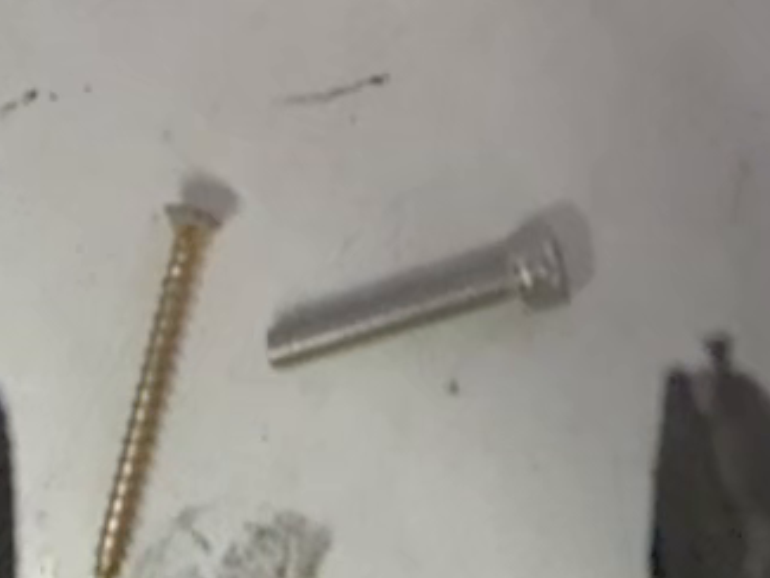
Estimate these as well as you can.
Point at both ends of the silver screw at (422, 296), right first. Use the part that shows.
(577, 253) and (266, 340)

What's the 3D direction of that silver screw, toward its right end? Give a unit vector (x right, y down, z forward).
[0.95, -0.24, -0.21]

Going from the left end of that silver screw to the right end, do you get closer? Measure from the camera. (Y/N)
Y

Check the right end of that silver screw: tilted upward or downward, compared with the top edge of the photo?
Upward

